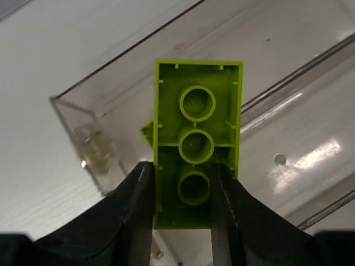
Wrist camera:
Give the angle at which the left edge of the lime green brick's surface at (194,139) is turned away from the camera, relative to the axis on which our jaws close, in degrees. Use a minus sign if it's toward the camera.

-8

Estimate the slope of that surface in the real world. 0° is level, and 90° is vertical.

19 deg

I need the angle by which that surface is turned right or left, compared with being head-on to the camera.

right by 8 deg

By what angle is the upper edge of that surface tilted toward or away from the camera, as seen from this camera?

toward by 5 deg

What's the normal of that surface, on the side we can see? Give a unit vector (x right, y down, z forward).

(0.10, 0.07, -0.99)

